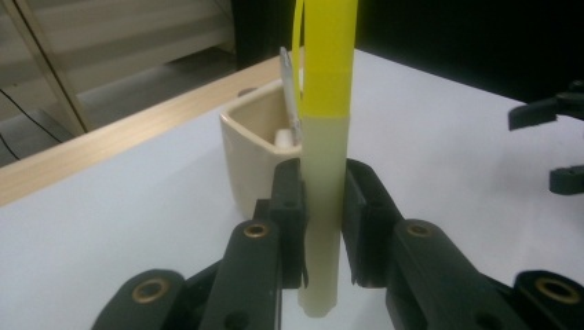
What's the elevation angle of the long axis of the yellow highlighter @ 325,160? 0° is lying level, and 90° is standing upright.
68°
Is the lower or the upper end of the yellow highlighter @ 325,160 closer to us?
The upper end
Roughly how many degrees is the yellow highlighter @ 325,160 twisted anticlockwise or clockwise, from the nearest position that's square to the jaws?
0°
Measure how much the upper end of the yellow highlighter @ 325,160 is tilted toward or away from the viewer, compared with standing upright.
Away from the viewer by 21°
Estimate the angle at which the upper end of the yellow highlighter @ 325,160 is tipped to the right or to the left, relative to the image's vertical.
To the right by 2°
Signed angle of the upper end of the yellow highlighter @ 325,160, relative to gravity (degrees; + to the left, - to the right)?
6
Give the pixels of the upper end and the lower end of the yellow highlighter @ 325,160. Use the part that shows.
330,0 and 319,317
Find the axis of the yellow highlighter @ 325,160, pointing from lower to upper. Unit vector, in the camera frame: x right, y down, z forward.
(-0.01, -0.94, -0.35)
